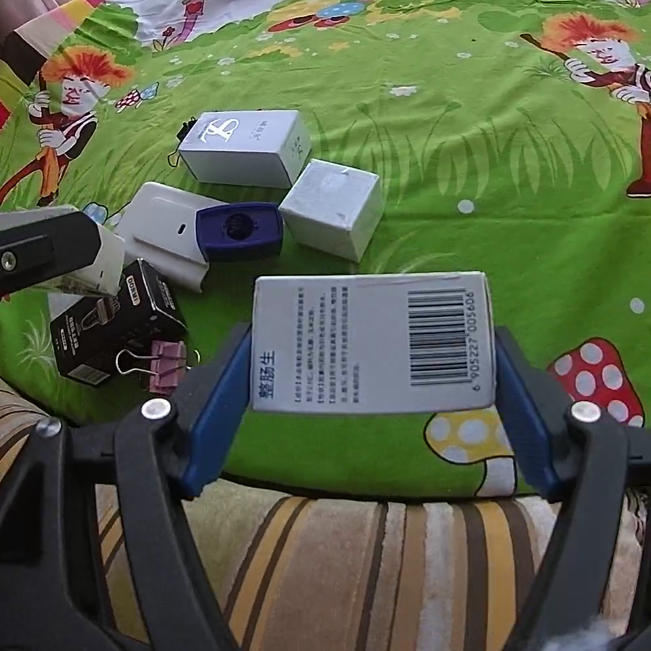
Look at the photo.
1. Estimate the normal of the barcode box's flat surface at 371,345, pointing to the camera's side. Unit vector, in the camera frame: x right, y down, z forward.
(-0.19, -0.20, -0.96)
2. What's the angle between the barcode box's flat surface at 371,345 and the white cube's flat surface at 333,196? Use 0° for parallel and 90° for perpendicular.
8 degrees
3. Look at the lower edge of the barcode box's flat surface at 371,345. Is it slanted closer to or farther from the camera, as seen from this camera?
closer
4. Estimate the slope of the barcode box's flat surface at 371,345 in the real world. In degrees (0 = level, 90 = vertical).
9 degrees
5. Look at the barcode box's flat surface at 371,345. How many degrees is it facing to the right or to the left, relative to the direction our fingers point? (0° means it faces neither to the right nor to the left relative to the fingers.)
left by 6 degrees
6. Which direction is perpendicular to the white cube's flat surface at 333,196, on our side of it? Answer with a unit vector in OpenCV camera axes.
(-0.22, -0.33, -0.92)
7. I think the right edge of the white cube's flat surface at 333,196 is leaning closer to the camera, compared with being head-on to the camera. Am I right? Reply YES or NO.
YES
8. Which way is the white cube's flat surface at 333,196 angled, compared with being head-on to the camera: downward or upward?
up
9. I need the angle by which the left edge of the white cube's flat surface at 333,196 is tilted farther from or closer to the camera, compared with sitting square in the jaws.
farther by 7 degrees
